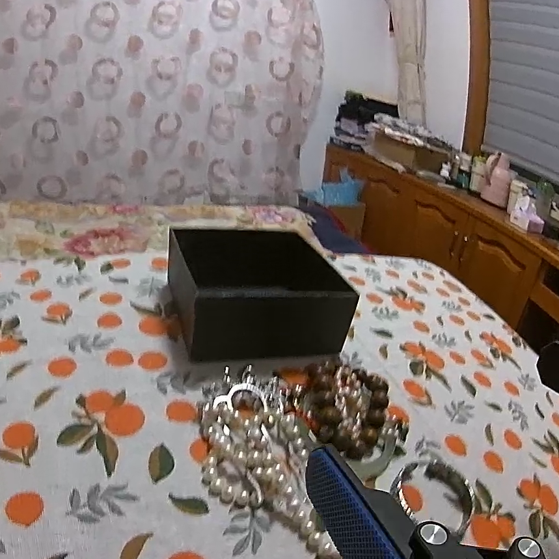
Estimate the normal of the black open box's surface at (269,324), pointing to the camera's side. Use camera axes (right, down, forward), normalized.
x=0.35, y=0.49, z=-0.80
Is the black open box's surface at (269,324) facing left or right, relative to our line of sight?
Right
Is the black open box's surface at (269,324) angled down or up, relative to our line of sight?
Down
